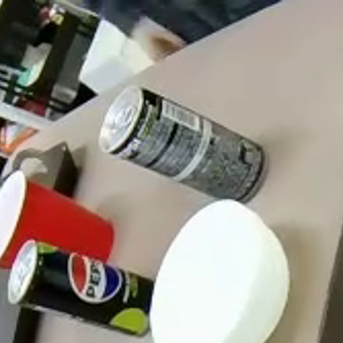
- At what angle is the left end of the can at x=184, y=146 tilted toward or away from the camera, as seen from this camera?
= Toward the camera by 27 deg.
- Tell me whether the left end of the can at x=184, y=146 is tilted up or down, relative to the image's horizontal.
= Up.
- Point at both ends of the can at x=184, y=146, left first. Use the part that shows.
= x=107, y=113 and x=261, y=182
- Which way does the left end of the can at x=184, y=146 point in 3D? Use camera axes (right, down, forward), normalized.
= (-0.82, -0.37, -0.44)
